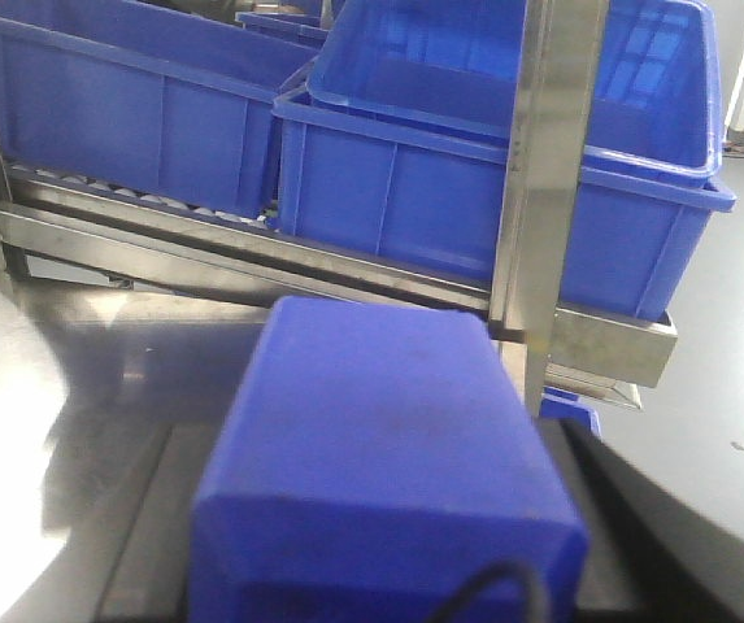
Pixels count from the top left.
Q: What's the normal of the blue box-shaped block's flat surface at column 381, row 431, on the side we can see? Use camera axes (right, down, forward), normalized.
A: [0.04, -0.90, -0.43]
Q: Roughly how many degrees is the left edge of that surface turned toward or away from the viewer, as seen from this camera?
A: 5 deg toward the viewer
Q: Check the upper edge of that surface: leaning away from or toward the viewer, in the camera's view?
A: Away from the viewer
